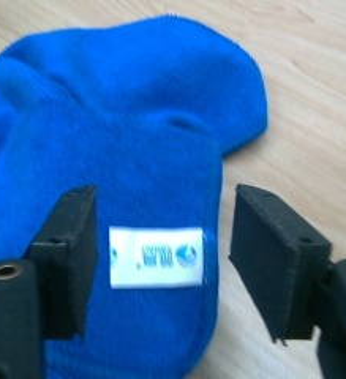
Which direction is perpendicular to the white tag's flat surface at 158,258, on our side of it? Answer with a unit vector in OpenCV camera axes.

(0.18, -0.29, -0.94)

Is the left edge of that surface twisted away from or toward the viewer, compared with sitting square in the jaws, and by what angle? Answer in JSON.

{"direction": "toward", "degrees": 4}

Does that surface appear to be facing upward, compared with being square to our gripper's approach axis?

yes

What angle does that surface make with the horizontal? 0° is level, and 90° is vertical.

21 deg

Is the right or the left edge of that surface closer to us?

left

